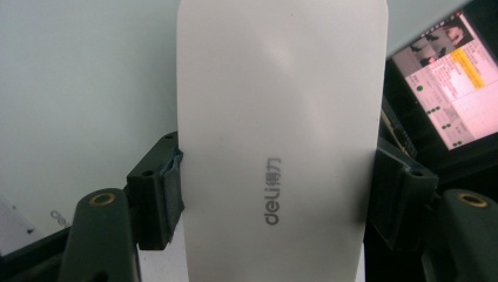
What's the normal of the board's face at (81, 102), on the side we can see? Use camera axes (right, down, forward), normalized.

x=-0.04, y=0.27, z=-0.96

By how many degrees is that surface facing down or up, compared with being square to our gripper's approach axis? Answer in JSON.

{"direction": "up", "degrees": 2}

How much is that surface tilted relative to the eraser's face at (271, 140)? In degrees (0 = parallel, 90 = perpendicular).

5 degrees.

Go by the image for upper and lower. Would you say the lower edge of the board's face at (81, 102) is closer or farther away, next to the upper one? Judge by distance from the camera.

Farther away.

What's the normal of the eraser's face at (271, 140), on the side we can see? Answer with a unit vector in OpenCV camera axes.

x=-0.05, y=0.19, z=-0.98

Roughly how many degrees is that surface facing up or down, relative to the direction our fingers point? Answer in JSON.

{"direction": "up", "degrees": 7}

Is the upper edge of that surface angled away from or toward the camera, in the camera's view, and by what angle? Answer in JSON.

{"direction": "toward", "degrees": 11}

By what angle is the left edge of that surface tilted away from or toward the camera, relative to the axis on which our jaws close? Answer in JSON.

{"direction": "away", "degrees": 3}

